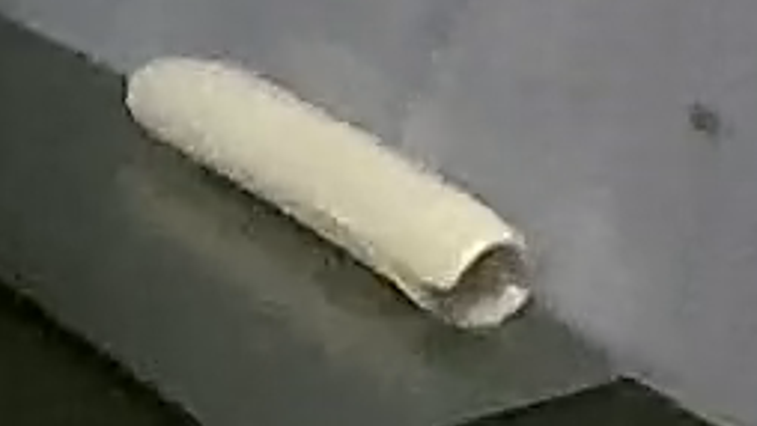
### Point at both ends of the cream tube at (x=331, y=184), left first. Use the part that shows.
(x=133, y=69) and (x=527, y=304)

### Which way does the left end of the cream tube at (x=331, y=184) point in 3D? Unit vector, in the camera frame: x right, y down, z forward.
(-0.72, -0.45, 0.54)

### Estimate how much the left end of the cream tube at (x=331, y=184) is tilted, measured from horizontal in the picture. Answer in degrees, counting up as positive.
31

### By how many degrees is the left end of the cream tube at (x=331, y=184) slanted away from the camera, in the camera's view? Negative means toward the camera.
34

